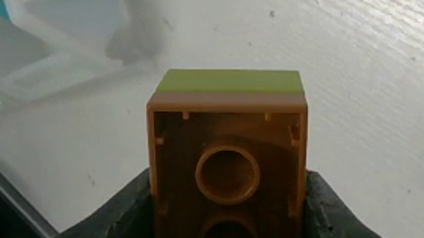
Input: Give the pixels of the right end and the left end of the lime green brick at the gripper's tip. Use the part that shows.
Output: x=302, y=83 and x=157, y=81
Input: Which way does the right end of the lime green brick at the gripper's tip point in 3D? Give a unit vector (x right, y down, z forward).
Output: [1.00, 0.02, -0.10]
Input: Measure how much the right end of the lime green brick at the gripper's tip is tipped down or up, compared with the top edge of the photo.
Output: 1° down
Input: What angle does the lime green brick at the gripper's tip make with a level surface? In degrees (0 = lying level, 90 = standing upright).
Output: 36°
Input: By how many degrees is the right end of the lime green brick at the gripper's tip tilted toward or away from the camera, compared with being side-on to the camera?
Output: 4° toward the camera
